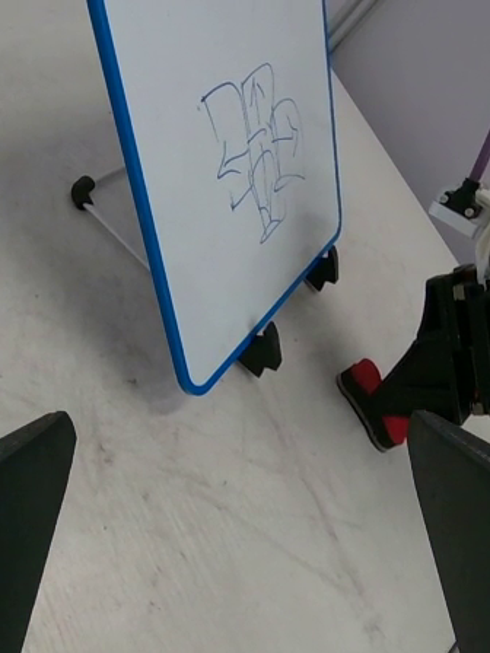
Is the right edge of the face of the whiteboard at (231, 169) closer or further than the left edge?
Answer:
further
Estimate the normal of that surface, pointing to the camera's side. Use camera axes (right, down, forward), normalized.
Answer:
[0.90, 0.05, -0.43]
